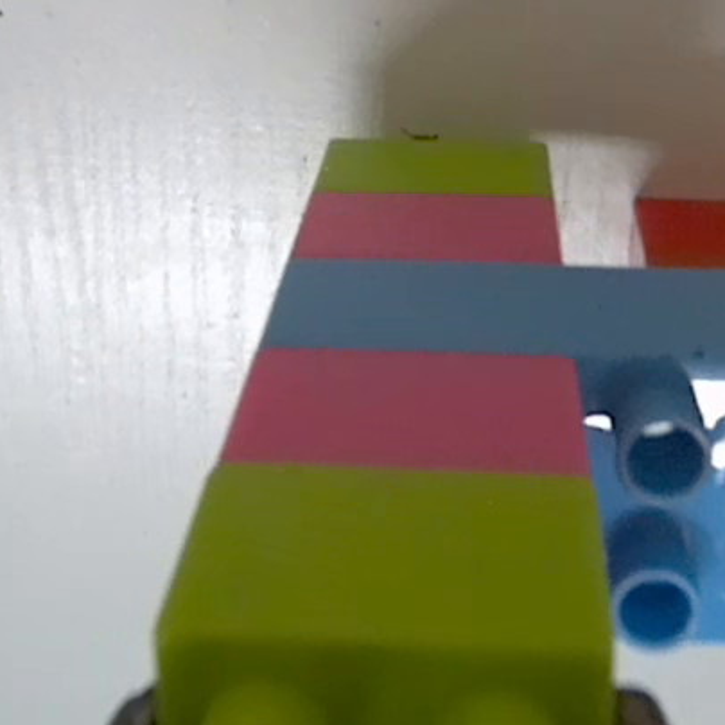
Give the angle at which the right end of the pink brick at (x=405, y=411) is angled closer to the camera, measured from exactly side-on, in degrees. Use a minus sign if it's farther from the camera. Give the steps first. Ends: right (x=587, y=419); left (x=225, y=404)
Axis, left to right (right, down, forward): [1.00, 0.04, -0.04]
Result: 0
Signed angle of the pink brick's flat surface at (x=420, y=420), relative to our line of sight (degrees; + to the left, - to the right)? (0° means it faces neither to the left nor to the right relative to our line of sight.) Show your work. Normal (right, down, forward): [0.02, -0.89, -0.46]
Result: -4
